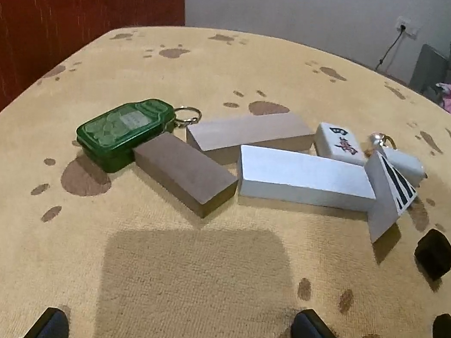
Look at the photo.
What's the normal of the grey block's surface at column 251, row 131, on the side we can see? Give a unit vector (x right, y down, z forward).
[0.13, -0.71, -0.69]
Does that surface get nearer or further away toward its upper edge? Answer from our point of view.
Further away.
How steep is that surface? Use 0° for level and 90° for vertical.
1 degree.
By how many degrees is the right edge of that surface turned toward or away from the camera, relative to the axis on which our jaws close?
Toward by 1 degree.
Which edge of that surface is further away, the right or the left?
Right.
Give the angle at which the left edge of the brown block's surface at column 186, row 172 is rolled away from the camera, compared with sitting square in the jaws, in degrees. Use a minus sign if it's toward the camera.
2
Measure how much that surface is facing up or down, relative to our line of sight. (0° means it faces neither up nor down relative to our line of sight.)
Up by 44 degrees.
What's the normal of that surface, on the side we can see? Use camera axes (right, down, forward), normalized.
[0.11, -0.71, -0.70]
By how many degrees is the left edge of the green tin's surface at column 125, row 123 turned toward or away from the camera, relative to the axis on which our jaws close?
0 degrees.
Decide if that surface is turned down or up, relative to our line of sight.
Up.
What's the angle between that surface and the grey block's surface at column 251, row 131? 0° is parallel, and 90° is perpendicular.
1 degree.
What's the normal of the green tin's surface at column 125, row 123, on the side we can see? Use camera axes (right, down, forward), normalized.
[0.15, -0.71, -0.69]
